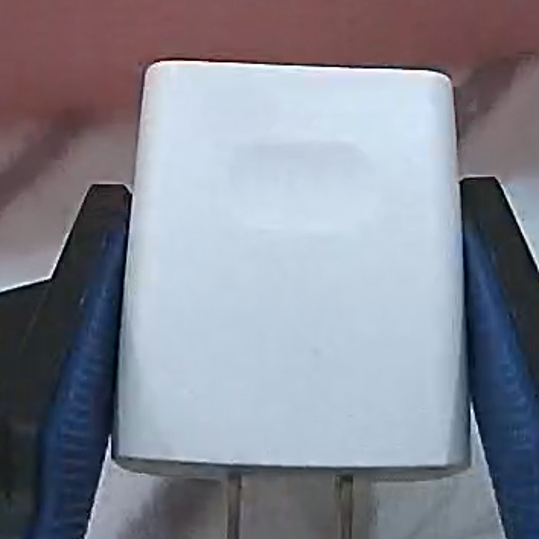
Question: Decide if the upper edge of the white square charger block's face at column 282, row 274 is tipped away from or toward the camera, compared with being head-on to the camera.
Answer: away from the camera

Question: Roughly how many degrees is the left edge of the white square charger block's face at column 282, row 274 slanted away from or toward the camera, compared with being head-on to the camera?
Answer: toward the camera by 4°

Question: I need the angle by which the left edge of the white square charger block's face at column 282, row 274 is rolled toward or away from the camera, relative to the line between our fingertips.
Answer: toward the camera by 3°

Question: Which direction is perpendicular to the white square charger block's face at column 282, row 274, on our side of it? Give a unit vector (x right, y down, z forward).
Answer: [0.05, -0.30, -0.95]

